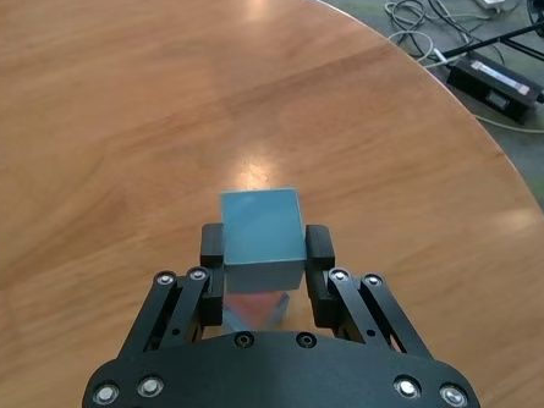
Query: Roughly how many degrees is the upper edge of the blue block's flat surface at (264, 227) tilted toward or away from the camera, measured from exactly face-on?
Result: 32 degrees away from the camera.
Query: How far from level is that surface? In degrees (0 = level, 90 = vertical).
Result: 6 degrees.
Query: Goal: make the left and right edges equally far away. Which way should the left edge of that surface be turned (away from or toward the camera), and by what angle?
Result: Turn it 1 degree away from the camera.
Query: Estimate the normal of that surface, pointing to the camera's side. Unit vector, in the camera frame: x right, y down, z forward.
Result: [0.02, -0.57, -0.82]
